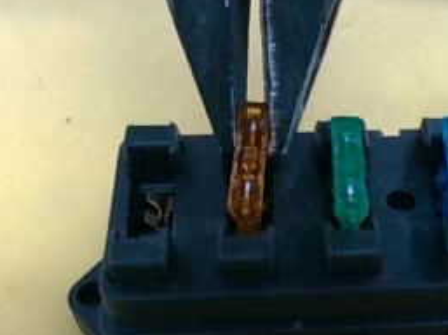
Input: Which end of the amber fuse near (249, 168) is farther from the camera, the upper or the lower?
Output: The upper end
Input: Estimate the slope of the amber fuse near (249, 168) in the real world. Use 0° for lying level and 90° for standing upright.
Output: 18 degrees
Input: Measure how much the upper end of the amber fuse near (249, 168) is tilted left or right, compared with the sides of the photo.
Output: 6 degrees right
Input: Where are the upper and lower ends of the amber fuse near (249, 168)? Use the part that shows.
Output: (257, 100) and (242, 233)
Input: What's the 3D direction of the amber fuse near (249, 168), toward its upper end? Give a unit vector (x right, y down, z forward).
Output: [0.12, -0.86, 0.49]
